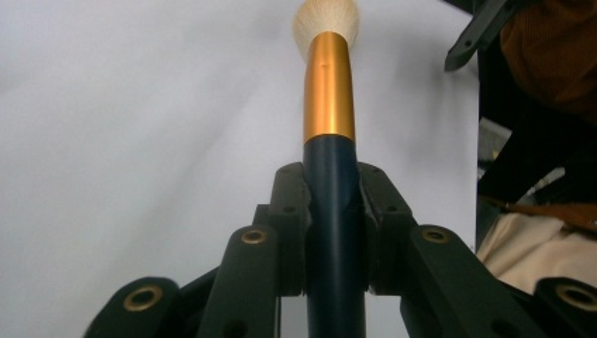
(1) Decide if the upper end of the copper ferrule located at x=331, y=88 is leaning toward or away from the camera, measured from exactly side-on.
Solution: Away from the camera.
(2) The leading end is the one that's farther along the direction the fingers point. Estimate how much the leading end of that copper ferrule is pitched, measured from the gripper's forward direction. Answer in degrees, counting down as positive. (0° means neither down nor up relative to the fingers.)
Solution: -45
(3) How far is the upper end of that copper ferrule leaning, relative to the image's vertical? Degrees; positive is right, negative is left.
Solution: -3
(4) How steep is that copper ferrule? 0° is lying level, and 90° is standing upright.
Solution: 9°.
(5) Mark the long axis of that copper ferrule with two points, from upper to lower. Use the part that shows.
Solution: x=327, y=31 and x=334, y=141
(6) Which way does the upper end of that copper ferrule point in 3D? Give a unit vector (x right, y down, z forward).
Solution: (0.01, -0.89, 0.46)
